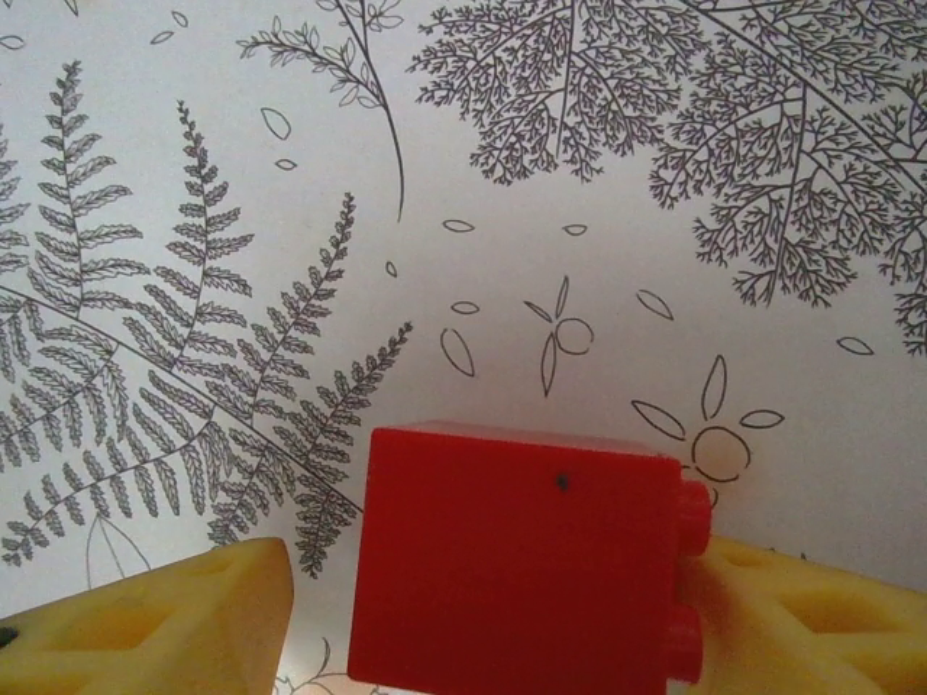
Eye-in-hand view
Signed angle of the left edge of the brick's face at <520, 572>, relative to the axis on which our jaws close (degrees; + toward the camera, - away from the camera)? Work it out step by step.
Normal (right, down, forward): x=-0.13, y=-0.10, z=-0.99
Line between the fingertips: x=1.00, y=-0.02, z=-0.01
Result: -7

